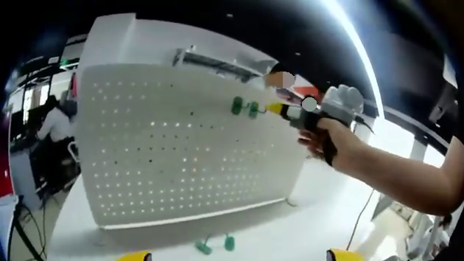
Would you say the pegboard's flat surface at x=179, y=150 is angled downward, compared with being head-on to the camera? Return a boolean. true
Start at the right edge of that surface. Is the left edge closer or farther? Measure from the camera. closer
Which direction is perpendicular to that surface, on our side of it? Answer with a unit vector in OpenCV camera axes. [0.50, 0.23, -0.83]
